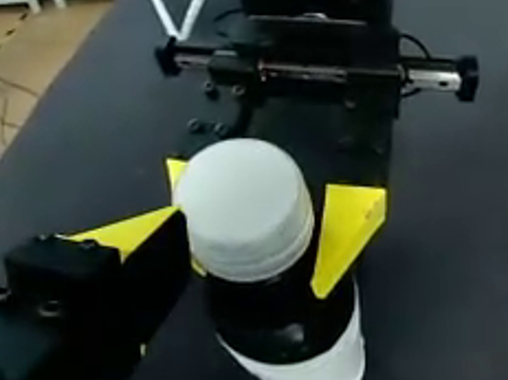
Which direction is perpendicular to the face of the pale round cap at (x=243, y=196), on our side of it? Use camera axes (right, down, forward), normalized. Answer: [-0.19, -0.52, -0.84]
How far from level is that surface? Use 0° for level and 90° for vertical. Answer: 4°
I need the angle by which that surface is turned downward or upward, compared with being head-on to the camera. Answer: Upward by 31°
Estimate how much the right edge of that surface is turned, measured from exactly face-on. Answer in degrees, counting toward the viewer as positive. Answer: 14
